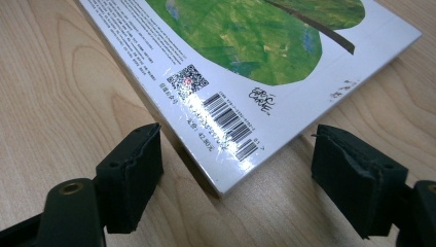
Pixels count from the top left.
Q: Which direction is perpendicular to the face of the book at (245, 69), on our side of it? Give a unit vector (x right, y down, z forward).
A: (-0.05, -0.35, -0.93)
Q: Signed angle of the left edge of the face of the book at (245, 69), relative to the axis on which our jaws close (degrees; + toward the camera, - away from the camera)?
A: -3
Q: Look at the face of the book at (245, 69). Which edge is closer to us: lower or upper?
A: the lower edge
